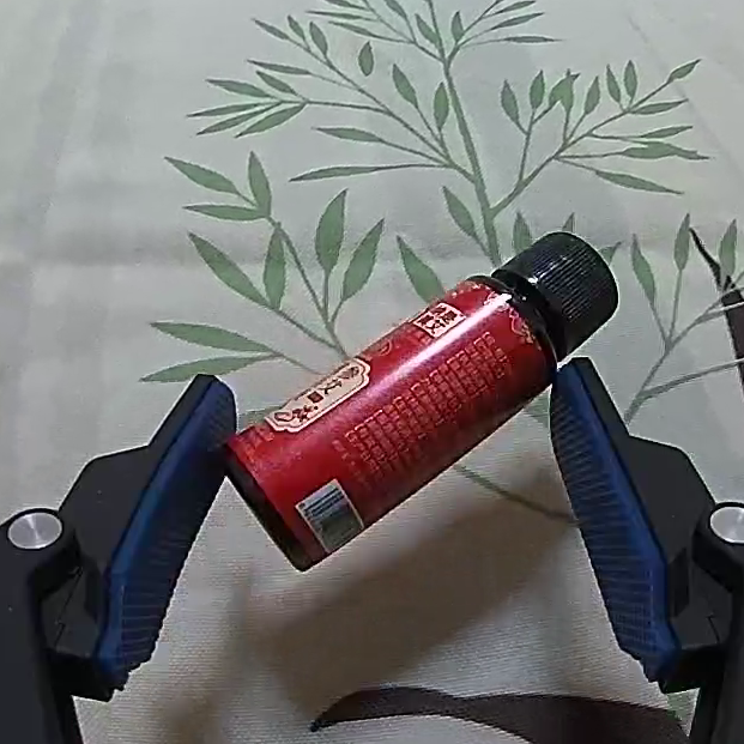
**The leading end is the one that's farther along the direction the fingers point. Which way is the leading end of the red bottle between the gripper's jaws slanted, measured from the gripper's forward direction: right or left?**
right

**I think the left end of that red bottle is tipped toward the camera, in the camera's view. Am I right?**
yes

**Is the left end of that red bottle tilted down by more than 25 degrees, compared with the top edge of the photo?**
yes

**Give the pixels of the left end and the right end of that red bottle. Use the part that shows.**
(255, 517) and (601, 256)

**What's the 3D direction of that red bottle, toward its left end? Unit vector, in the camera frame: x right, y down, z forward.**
x=-0.79, y=0.56, z=-0.26

